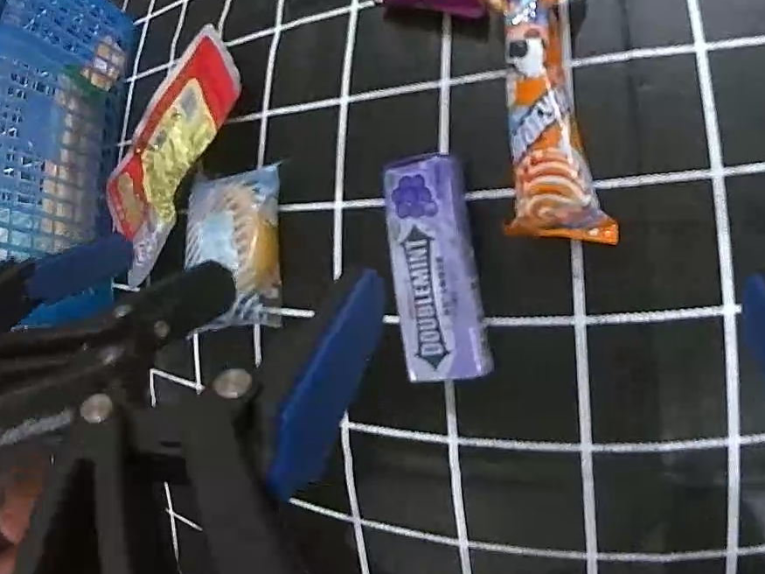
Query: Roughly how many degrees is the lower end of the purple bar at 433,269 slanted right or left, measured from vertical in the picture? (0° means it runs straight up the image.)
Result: 11° right
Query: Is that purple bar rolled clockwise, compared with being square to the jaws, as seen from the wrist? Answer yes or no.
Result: no
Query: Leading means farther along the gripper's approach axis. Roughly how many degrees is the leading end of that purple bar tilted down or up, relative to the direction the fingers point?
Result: 57° up
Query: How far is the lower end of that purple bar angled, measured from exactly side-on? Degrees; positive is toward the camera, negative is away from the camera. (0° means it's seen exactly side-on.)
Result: 5
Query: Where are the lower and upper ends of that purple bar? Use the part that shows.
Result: 457,380 and 414,156
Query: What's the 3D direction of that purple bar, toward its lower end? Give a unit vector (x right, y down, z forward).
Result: (0.16, 0.98, -0.07)
